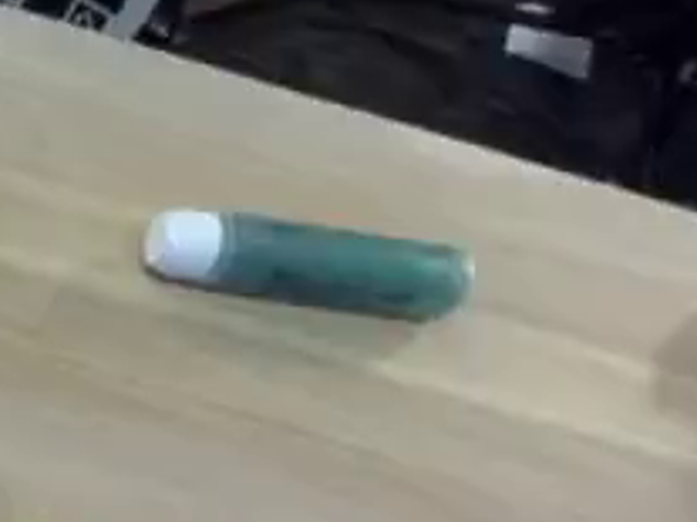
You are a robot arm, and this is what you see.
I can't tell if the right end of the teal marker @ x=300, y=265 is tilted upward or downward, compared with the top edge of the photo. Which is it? down
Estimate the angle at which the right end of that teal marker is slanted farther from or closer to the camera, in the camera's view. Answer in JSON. {"direction": "farther", "degrees": 29}
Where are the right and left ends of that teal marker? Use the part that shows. x=468, y=293 and x=146, y=239
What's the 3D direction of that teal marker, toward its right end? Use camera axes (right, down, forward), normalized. (0.84, 0.20, 0.50)
